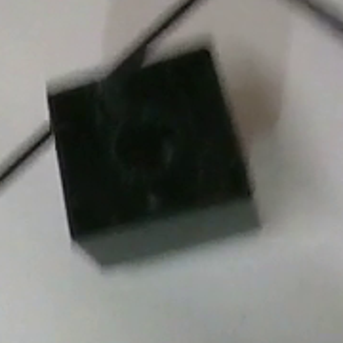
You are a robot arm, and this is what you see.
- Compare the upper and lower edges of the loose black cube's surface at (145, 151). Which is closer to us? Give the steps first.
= Normal (right, down, forward): x=-0.18, y=-0.35, z=-0.92
Result: Lower
